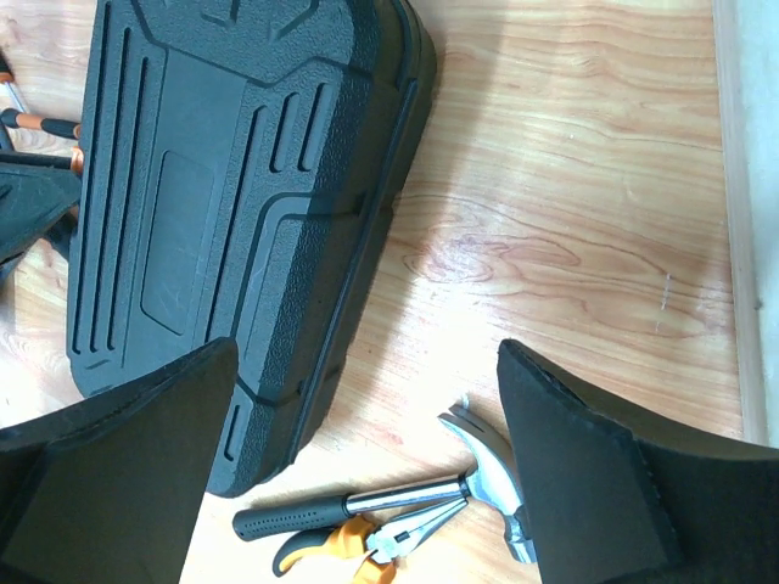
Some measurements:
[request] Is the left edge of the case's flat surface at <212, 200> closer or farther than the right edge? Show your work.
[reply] Normal (right, down, forward): x=-0.45, y=0.17, z=-0.88
Result: Farther.
